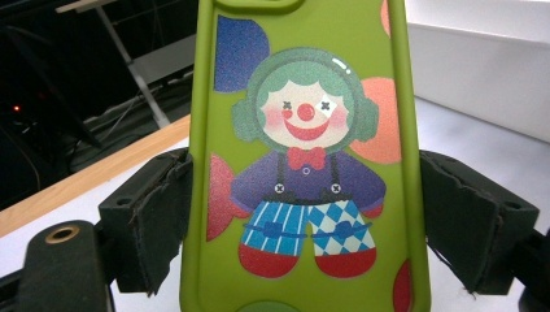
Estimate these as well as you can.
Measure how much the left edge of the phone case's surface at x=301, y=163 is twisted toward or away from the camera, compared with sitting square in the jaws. 0°.
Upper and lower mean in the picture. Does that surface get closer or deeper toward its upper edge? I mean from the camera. Deeper.
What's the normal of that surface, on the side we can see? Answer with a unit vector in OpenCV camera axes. (0.00, -0.19, -0.98)
